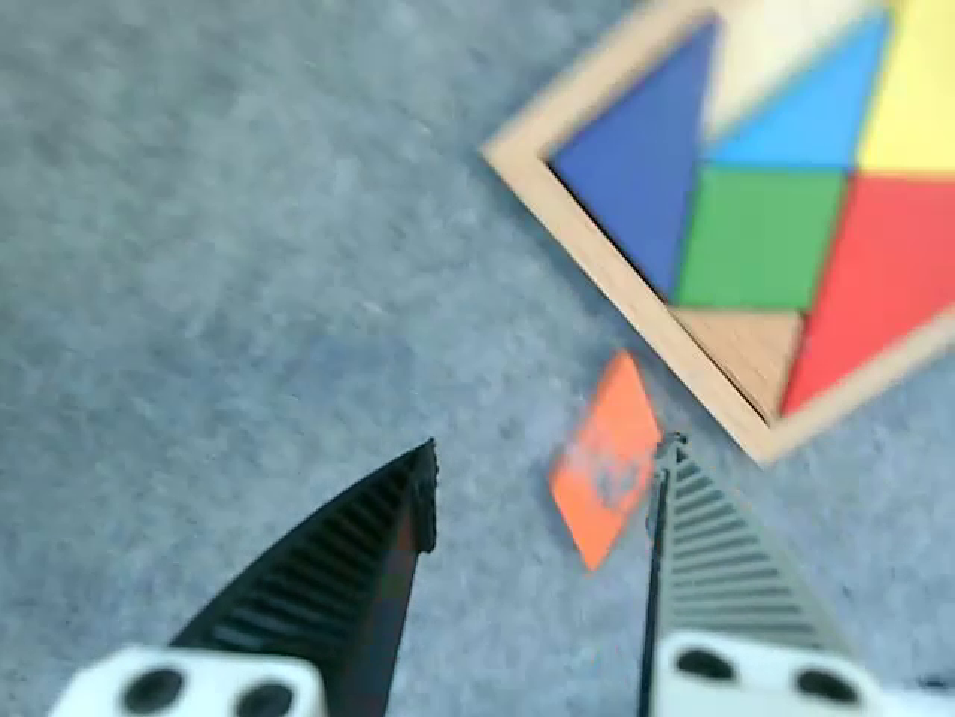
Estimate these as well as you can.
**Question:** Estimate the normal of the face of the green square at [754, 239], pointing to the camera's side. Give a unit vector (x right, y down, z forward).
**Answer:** x=0.00, y=0.42, z=-0.91

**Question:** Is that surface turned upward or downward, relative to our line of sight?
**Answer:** Downward

